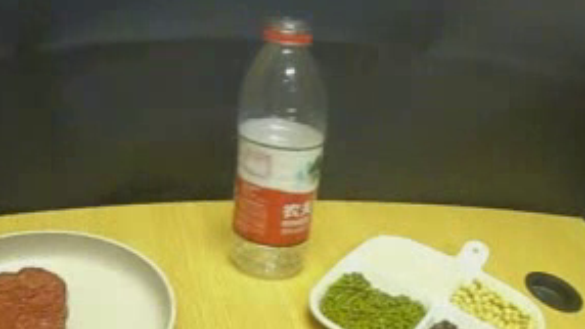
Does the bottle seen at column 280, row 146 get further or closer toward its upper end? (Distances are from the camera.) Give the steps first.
Ends: upper column 287, row 16; lower column 264, row 277
Axis, lower to upper (right, down, forward): x=0.12, y=-0.97, z=-0.23
Result: closer
